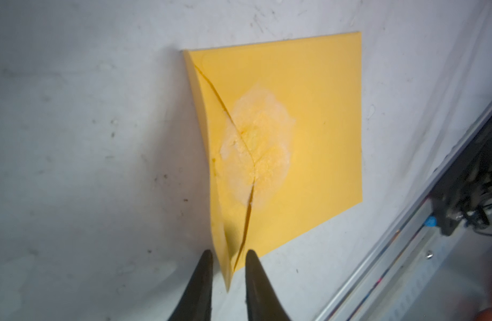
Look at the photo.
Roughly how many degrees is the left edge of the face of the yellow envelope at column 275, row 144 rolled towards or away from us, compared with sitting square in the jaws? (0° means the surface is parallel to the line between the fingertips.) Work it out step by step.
Normal (right, down, forward): (0.47, 0.20, -0.86)
Line between the fingertips: (1.00, -0.01, 0.08)
Result: 23 degrees towards.

